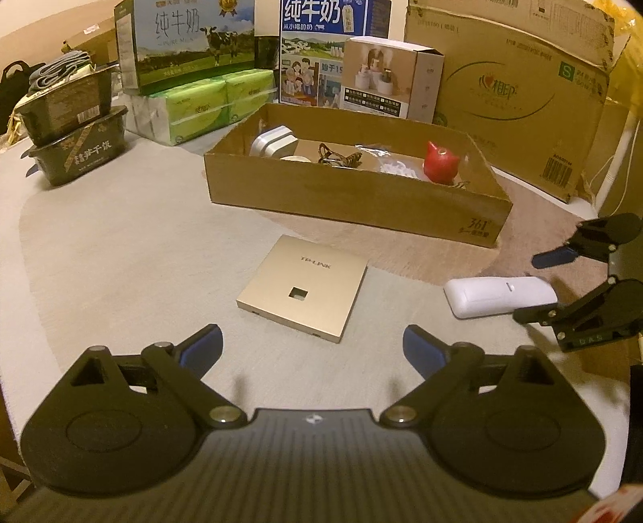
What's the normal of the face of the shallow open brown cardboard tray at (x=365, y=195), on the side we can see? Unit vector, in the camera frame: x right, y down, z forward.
[-0.16, 0.71, -0.69]
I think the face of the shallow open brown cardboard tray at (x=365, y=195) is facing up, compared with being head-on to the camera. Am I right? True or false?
False.
